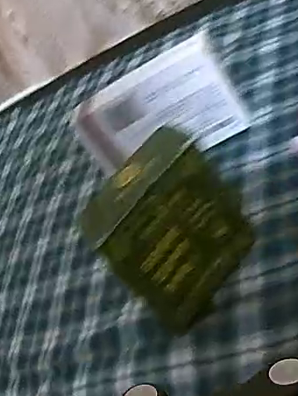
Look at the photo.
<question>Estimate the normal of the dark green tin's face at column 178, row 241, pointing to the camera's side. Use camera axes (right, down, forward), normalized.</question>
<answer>x=0.45, y=0.27, z=-0.85</answer>
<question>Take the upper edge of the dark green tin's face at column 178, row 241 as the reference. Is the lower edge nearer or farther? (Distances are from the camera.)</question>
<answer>farther</answer>
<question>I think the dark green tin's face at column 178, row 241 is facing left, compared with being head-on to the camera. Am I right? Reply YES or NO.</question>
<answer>NO</answer>
